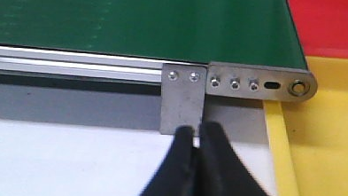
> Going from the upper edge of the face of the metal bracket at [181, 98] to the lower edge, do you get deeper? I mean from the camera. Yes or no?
Yes.
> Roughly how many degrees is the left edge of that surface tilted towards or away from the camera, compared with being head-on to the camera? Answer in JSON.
{"direction": "away", "degrees": 5}
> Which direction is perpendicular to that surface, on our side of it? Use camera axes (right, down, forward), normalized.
x=-0.08, y=0.62, z=-0.78
